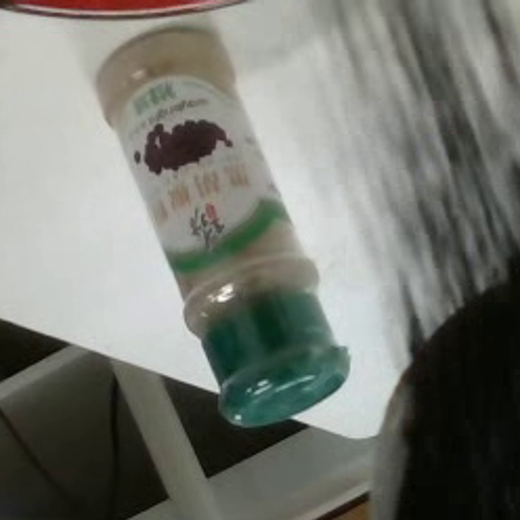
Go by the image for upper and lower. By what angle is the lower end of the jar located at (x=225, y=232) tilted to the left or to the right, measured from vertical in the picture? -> 20° to the right
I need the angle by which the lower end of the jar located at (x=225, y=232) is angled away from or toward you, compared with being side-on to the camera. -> 25° toward me
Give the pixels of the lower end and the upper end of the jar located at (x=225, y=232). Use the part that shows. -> (x=290, y=417) and (x=153, y=31)
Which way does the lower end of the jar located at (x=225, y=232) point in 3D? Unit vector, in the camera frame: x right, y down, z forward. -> x=0.31, y=0.87, z=-0.38
